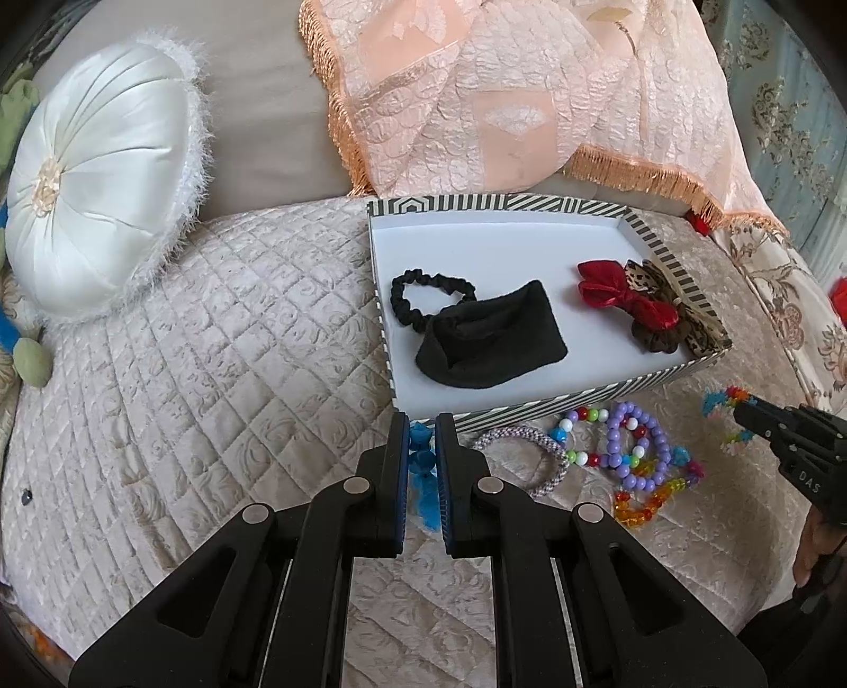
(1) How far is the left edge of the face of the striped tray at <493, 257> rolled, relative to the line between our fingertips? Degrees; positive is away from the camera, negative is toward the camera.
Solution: -1
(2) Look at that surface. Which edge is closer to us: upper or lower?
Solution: The lower edge.
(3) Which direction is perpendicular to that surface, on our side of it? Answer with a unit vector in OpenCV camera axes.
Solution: (0.04, -0.57, -0.82)
